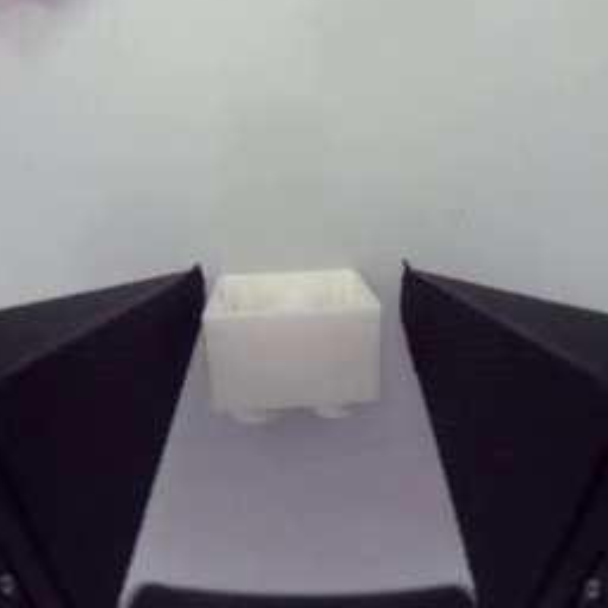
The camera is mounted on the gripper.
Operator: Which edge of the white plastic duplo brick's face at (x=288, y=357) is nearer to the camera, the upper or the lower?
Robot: The upper edge
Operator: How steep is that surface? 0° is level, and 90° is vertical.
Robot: 1°
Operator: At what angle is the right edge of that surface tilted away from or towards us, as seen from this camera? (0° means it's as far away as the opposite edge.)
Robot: Away from us by 2°
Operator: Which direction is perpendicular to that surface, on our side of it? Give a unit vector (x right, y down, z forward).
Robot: x=0.06, y=0.26, z=-0.96
